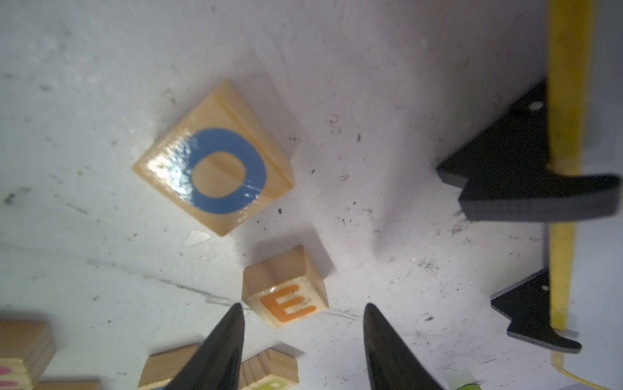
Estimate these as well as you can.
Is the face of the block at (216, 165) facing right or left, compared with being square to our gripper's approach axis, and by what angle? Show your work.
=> Normal (right, down, forward): [0.17, 0.57, -0.80]
Fingers: [-0.02, -0.46, 0.89]
Result: Right by 9 degrees
